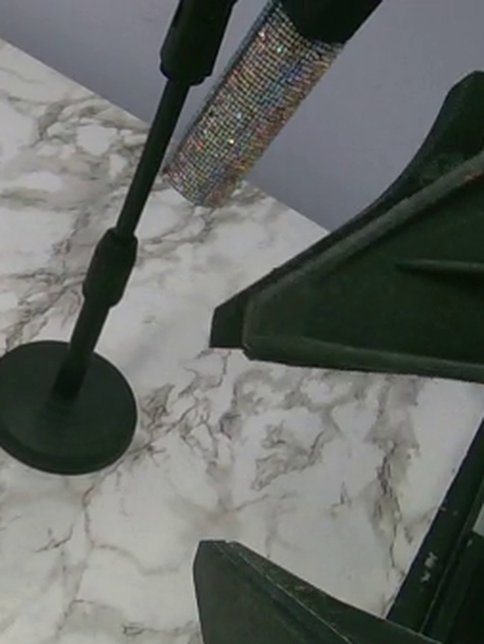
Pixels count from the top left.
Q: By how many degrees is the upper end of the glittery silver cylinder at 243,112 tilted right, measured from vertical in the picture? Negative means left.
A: 35
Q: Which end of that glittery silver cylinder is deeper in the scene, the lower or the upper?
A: lower
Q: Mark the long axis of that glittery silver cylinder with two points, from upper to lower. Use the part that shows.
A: 309,18 and 186,196
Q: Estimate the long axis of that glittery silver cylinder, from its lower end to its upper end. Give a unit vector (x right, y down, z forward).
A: (0.56, -0.62, -0.55)
